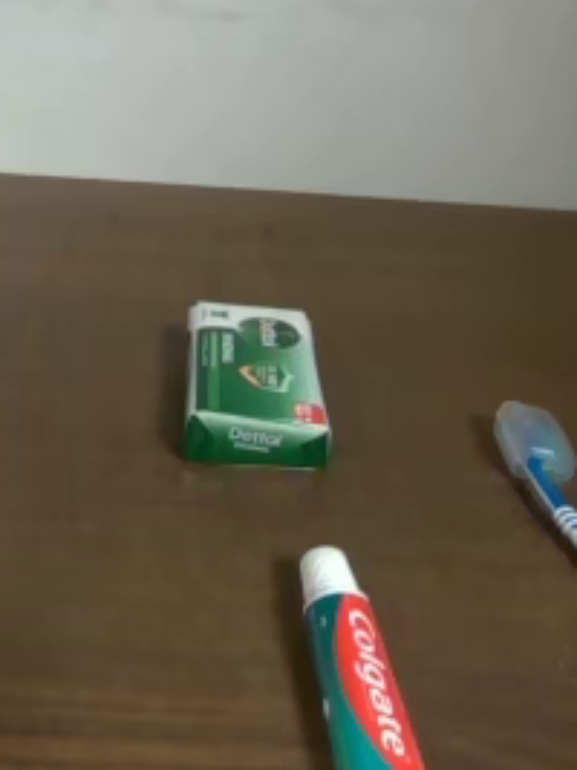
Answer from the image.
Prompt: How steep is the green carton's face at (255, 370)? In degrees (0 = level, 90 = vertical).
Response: 3 deg.

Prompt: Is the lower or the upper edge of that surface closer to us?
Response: The lower edge.

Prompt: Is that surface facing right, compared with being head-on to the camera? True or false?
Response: True.

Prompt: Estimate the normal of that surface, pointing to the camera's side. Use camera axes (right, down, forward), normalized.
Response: [0.15, -0.79, -0.60]

